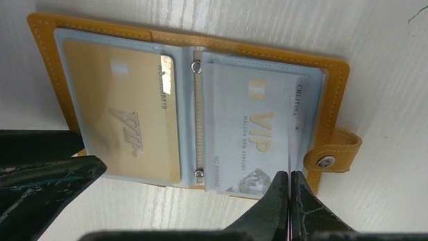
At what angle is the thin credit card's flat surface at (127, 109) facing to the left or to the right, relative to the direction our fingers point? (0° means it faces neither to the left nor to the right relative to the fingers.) Left by 2 deg.
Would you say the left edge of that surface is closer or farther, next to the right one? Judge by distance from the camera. Farther.
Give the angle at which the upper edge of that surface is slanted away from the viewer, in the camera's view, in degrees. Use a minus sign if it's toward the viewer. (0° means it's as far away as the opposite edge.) -32
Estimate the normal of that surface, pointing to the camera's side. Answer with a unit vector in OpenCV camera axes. x=-0.24, y=0.49, z=-0.84
